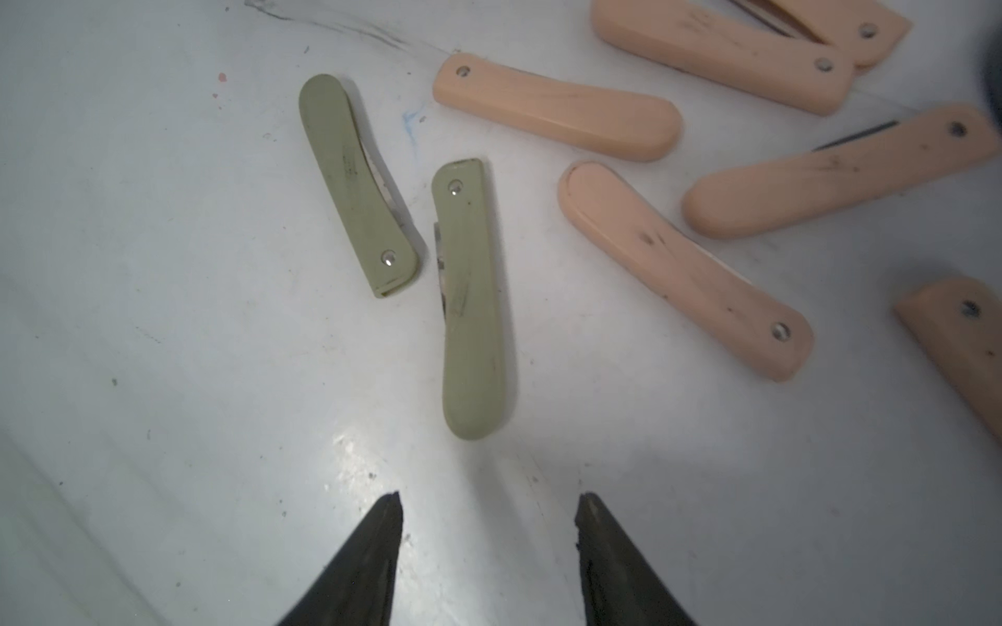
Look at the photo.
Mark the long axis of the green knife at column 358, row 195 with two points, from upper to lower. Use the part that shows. column 310, row 77 and column 398, row 290
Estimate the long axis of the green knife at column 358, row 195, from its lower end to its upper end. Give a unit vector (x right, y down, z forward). x=-0.44, y=-0.88, z=0.19
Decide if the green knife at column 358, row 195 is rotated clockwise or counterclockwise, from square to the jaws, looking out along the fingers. Counterclockwise.
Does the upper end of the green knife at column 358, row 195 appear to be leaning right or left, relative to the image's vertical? Left.
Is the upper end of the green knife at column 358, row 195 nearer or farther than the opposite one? Farther.
